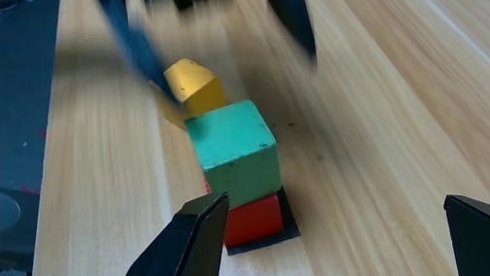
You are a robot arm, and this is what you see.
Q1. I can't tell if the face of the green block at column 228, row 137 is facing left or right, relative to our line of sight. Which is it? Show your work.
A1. Normal (right, down, forward): [-0.18, -0.71, -0.68]
Result: left

